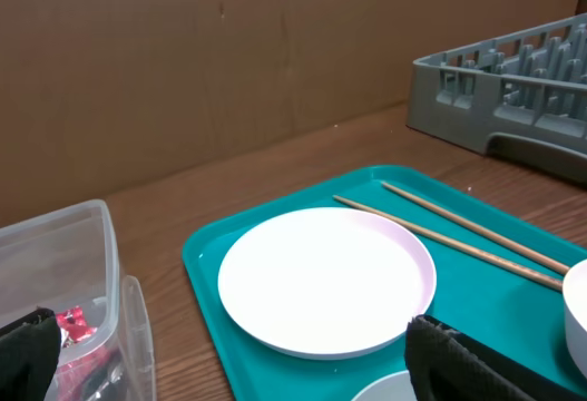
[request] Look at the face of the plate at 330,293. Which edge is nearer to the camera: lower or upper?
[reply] lower
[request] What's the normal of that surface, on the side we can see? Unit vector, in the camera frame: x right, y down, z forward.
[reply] [-0.12, -0.85, -0.51]
